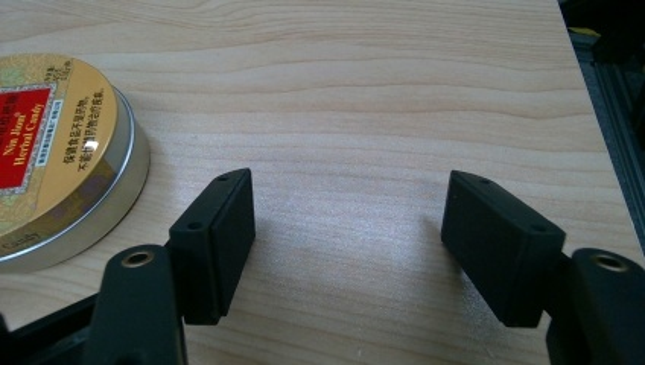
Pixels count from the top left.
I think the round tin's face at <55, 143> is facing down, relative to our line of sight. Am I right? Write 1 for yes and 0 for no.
0
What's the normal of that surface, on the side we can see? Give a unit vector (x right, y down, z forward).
x=0.02, y=-0.48, z=-0.88
